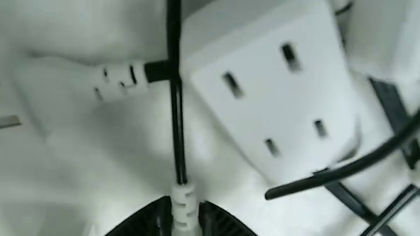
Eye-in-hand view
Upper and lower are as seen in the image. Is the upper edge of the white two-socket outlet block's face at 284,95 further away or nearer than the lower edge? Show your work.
Normal (right, down, forward): [0.03, 0.61, -0.79]
Result: nearer
